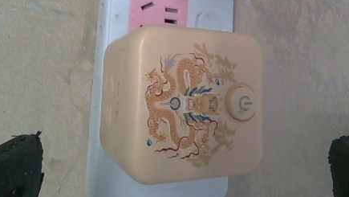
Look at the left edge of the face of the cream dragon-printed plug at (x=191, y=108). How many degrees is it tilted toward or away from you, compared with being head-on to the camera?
25° toward
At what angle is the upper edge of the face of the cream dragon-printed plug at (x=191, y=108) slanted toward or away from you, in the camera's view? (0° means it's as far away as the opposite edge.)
7° toward
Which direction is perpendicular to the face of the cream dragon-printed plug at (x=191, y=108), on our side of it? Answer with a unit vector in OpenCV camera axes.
x=0.36, y=0.09, z=-0.93
